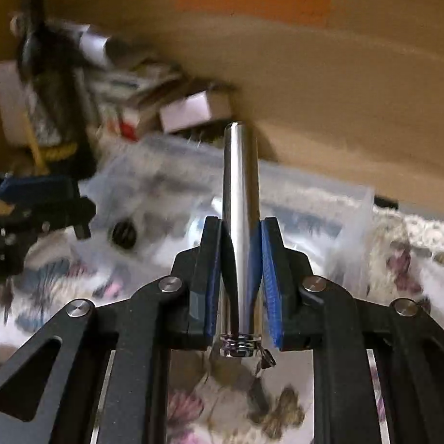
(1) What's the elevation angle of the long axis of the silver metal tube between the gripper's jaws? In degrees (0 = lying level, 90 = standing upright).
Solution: 15°.
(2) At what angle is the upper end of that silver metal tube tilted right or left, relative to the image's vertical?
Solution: 0°.
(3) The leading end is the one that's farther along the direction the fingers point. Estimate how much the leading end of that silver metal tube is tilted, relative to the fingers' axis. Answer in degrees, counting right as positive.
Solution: 0
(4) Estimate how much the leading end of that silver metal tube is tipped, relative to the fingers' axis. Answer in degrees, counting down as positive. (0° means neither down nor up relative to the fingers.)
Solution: -35
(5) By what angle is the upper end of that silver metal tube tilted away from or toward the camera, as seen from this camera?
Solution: 28° away.
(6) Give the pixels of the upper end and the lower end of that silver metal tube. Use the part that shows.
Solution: (241, 123) and (241, 357)
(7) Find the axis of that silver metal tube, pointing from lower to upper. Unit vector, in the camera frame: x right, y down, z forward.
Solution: [0.04, -0.89, 0.45]
